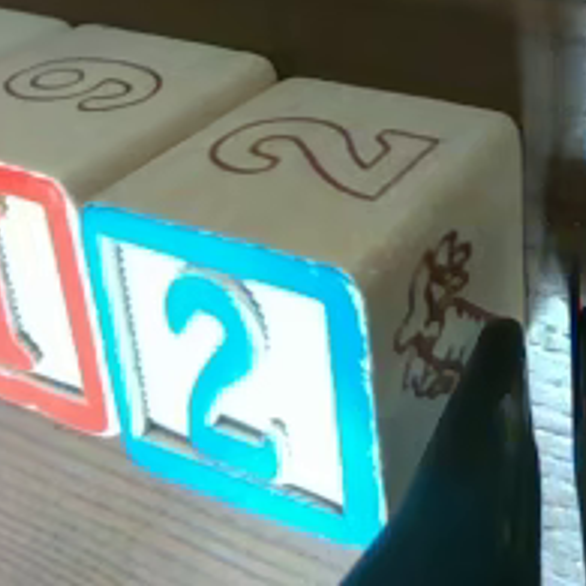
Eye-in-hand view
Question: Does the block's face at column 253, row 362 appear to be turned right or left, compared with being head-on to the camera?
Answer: Left.

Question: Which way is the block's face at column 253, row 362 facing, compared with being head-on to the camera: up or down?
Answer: Down.

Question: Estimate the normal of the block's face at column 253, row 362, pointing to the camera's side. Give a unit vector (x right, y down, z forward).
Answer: [-0.56, 0.49, -0.67]

